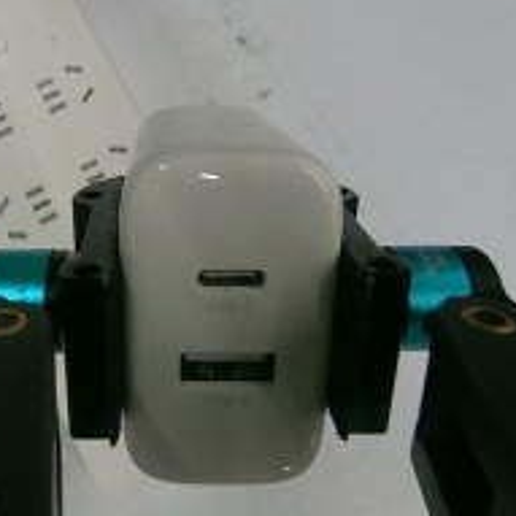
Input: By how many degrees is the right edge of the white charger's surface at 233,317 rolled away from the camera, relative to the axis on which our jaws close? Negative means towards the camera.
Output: 0
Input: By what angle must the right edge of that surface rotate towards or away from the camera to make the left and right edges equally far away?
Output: Turn it towards the camera by 9°.
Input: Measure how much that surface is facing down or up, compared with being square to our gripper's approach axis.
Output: Up by 5°.
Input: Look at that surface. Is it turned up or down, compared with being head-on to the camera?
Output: Down.
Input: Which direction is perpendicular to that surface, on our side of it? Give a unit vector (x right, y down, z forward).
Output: x=0.18, y=0.33, z=-0.93
